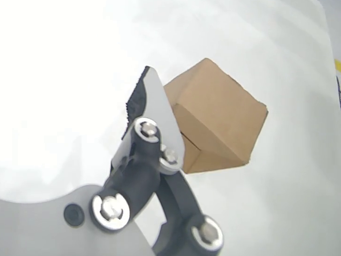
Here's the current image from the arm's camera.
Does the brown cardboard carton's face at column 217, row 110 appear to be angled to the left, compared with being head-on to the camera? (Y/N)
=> N
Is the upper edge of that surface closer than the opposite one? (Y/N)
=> N
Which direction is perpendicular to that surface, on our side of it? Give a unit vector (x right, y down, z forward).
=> x=0.58, y=-0.24, z=-0.78
